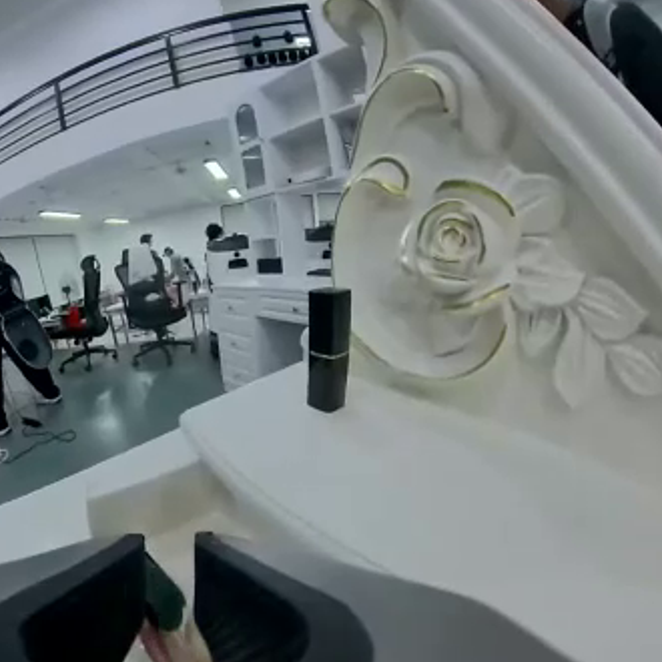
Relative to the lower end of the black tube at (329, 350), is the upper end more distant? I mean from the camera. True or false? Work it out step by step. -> Ends: upper (331, 287); lower (323, 412)
Axis, lower to upper (right, down, forward): (0.04, -0.97, -0.25)
Result: false
